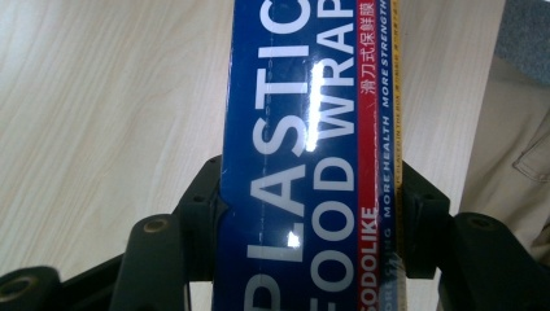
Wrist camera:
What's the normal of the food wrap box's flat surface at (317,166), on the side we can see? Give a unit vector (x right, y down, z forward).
(-0.13, -0.18, -0.97)

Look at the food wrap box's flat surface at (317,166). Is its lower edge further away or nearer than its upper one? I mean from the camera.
Nearer

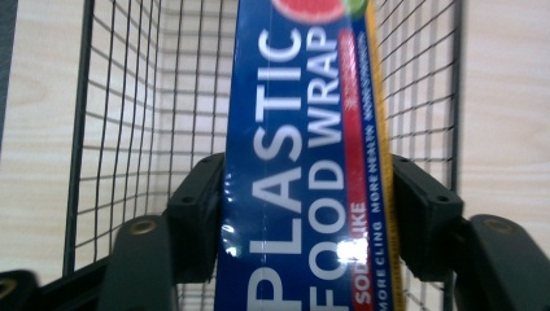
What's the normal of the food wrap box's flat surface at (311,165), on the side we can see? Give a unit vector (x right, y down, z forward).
(-0.04, -0.28, -0.96)

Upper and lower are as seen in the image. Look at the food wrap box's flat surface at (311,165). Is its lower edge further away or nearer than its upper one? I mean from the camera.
Nearer

